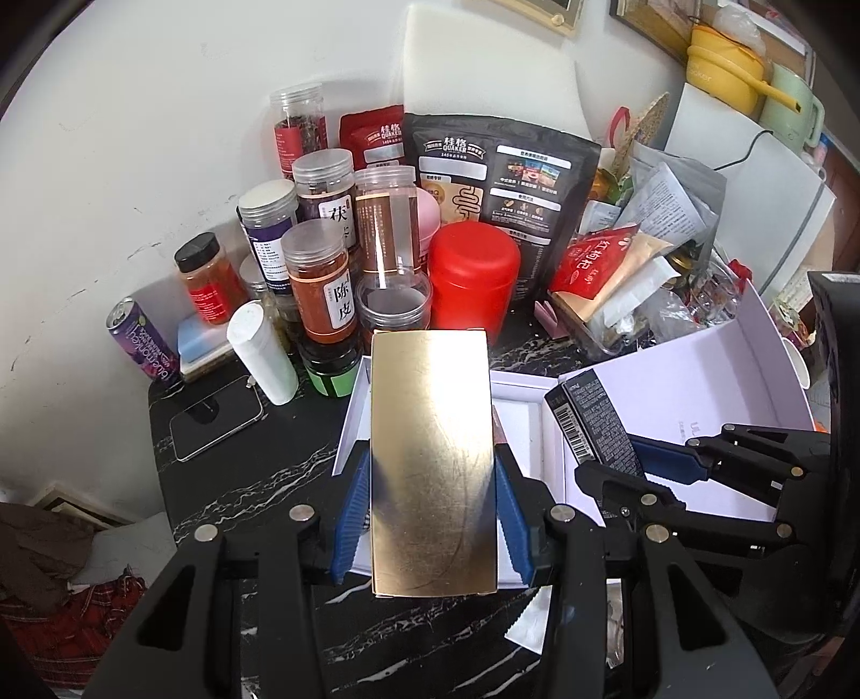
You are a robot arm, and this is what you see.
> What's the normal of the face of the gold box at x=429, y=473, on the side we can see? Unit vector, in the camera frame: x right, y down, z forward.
[0.01, -0.33, -0.94]
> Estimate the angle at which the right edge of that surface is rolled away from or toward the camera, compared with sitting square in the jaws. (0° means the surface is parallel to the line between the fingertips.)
0 degrees.
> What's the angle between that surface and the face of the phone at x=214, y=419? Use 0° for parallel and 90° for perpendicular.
17 degrees.
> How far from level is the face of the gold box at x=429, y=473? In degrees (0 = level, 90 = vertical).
17 degrees.
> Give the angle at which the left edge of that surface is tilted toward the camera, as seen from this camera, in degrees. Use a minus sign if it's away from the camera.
1
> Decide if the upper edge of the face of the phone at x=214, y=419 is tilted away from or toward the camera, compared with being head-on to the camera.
Away from the camera.
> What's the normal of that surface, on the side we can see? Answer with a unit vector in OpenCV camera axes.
[0.04, -0.59, -0.80]
